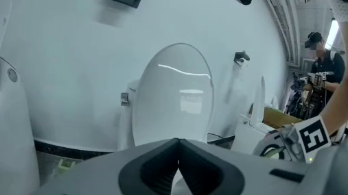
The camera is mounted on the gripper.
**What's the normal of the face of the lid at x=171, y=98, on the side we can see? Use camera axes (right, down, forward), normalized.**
[0.50, 0.10, -0.86]

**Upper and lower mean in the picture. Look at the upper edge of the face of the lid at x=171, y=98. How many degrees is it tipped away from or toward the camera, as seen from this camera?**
7 degrees toward the camera

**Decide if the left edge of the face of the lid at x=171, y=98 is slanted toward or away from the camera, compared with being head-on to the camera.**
toward the camera

